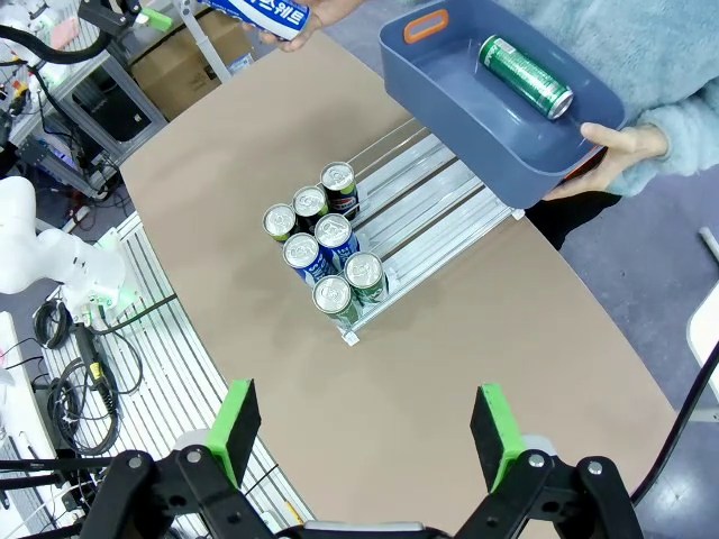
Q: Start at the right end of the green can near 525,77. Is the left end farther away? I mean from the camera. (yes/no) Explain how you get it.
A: Ends: left 482,45; right 566,110
Axis, right to left (right, down, forward): (-0.61, -0.73, 0.32)
Result: yes
